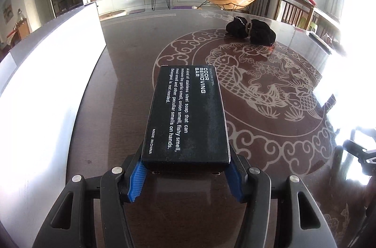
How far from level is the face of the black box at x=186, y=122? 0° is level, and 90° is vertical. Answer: 4°.
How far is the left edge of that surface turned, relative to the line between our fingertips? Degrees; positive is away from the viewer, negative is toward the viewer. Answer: 4
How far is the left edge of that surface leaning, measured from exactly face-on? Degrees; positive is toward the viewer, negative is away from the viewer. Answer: -3
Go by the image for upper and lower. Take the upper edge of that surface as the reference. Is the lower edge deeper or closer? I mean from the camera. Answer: Closer.
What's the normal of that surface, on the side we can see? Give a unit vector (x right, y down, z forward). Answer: [-0.04, -0.52, -0.85]
